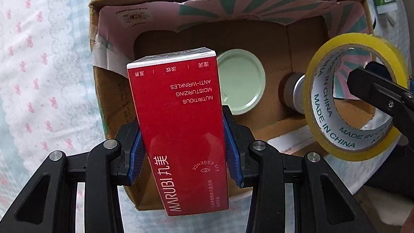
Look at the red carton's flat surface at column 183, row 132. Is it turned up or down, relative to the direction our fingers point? Up
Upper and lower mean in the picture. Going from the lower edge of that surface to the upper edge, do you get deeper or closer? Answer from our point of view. Closer
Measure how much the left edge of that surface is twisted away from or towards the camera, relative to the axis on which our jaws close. 0°
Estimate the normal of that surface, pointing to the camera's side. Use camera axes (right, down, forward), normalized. [0.12, 0.40, -0.91]
